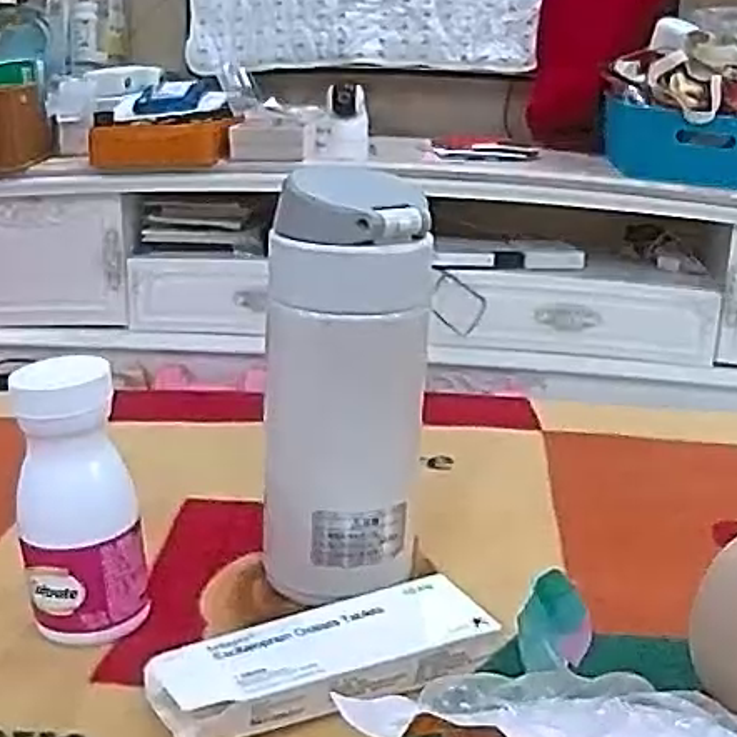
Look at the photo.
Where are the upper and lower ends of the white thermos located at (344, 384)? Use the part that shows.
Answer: (363, 163) and (329, 607)
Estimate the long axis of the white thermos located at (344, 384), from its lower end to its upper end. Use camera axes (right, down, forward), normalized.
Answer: x=0.08, y=-0.95, z=-0.31
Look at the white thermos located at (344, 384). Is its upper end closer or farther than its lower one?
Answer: closer
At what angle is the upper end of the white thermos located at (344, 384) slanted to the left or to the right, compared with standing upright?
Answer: right by 4 deg
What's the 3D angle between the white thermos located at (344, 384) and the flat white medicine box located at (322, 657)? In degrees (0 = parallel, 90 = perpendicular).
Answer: 88 deg
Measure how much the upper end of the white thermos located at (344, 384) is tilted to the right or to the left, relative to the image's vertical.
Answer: right by 4 deg
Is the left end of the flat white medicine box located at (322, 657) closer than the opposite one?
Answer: yes
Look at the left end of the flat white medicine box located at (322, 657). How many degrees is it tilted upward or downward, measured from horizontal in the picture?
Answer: down by 18 deg
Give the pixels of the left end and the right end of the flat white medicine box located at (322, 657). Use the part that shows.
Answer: (150, 712) and (493, 602)
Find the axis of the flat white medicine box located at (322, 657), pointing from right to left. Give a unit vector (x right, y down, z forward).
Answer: x=-0.85, y=0.14, z=-0.51
